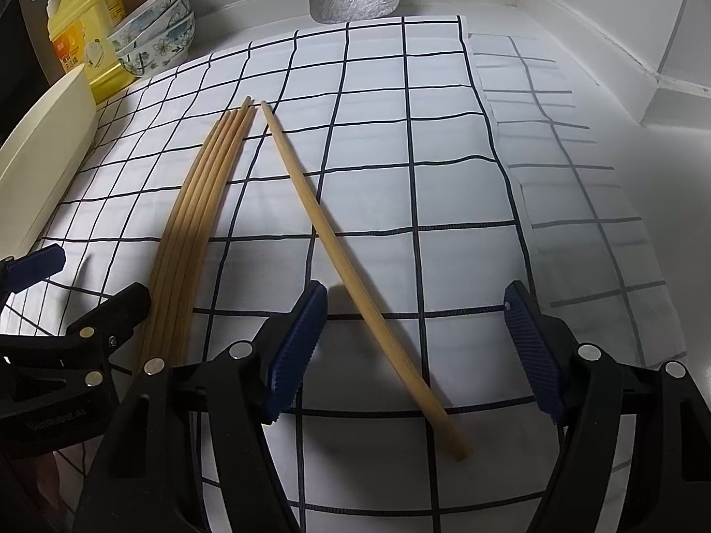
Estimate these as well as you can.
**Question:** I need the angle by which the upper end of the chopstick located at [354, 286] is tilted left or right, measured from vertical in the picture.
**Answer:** 30° left

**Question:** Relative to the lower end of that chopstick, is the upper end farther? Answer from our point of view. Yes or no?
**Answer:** yes

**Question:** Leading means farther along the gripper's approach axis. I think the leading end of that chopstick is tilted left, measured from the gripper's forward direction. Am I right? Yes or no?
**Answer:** yes

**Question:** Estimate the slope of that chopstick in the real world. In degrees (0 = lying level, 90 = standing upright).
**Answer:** 0°

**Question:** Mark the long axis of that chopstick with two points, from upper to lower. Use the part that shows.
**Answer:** [264, 100] and [466, 456]

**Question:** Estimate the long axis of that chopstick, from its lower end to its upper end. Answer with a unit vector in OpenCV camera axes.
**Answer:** x=-0.44, y=-0.76, z=0.47

